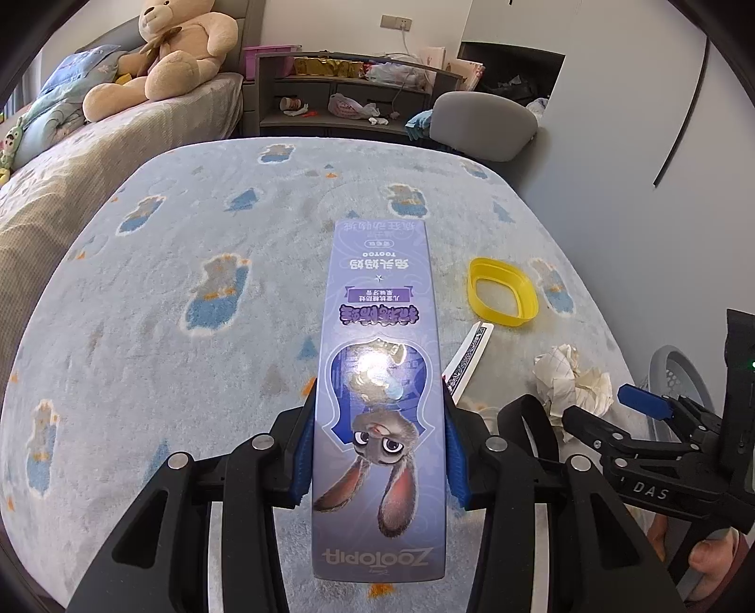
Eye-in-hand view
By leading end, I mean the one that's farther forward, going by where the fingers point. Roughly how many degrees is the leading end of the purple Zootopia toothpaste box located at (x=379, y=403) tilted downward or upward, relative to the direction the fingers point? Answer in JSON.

{"direction": "up", "degrees": 45}

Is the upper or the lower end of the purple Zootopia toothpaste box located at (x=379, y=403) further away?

Upper.

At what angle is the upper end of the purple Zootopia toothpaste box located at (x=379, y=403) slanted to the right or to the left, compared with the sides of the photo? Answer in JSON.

{"direction": "none", "degrees": 0}

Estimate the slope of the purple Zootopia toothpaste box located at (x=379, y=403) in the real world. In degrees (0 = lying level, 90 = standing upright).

7 degrees.

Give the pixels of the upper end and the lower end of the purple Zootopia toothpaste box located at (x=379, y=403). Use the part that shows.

(x=381, y=219) and (x=378, y=582)

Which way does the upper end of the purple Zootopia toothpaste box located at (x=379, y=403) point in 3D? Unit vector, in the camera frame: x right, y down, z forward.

x=0.01, y=-0.84, z=0.54

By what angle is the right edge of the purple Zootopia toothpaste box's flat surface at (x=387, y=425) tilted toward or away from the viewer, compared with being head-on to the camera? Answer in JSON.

{"direction": "none", "degrees": 0}

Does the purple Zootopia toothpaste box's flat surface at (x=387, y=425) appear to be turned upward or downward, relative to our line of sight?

Up.

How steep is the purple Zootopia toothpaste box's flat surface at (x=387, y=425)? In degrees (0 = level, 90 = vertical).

14 degrees.

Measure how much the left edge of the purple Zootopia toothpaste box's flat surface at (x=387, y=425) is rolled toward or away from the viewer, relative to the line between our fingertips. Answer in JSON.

{"direction": "away", "degrees": 3}

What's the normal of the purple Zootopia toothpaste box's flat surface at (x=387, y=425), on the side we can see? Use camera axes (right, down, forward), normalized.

x=-0.04, y=-0.54, z=-0.84

